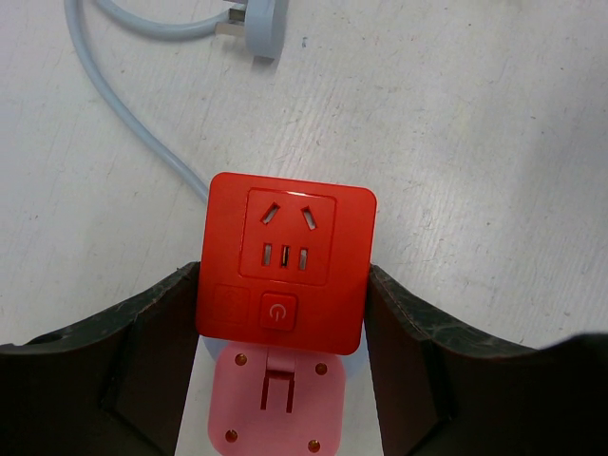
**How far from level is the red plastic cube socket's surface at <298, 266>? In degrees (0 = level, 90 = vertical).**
1 degree.

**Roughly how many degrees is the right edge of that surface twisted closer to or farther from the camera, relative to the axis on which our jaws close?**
1 degree closer.

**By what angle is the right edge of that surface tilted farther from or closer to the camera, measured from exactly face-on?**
1 degree closer.

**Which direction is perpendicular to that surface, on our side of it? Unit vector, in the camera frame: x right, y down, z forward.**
[-0.01, -0.03, -1.00]

